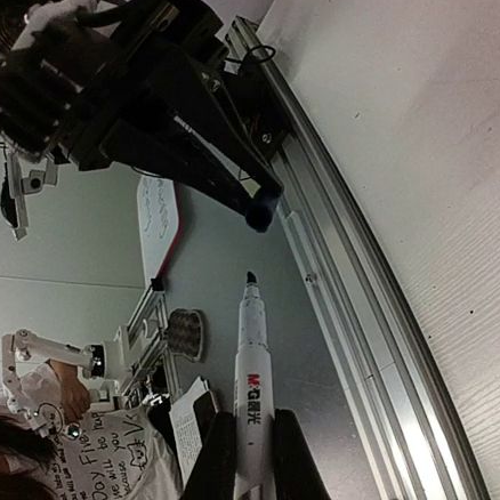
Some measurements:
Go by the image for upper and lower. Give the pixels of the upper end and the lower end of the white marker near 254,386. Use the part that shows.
254,273 and 255,499
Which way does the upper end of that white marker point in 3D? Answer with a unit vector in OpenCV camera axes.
[0.01, -0.57, 0.82]
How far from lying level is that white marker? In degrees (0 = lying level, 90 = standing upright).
22°
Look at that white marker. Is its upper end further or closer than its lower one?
further
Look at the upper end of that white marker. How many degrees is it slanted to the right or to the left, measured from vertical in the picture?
0°
